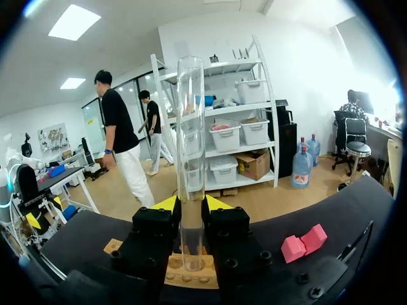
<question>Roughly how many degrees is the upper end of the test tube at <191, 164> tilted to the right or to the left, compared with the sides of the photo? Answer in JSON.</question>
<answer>{"direction": "left", "degrees": 1}</answer>
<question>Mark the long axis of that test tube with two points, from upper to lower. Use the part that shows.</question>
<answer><191, 56> and <193, 270></answer>
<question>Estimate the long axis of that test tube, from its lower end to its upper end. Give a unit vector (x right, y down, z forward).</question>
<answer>[0.00, -1.00, -0.06]</answer>
